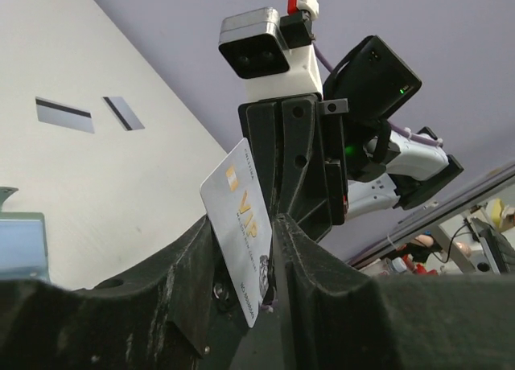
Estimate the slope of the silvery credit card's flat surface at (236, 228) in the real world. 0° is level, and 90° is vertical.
32°
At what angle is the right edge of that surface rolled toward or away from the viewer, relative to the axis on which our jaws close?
away from the viewer by 67°
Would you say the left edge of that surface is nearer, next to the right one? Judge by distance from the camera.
yep
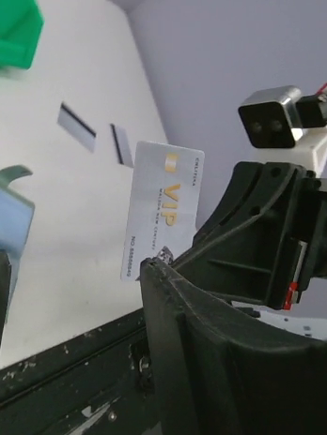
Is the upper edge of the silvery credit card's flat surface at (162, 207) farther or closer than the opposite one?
closer
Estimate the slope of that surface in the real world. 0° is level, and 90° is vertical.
33°
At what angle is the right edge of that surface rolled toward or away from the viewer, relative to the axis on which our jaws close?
away from the viewer by 30°
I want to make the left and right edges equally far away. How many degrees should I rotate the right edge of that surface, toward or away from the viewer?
turn it toward the viewer by 40°
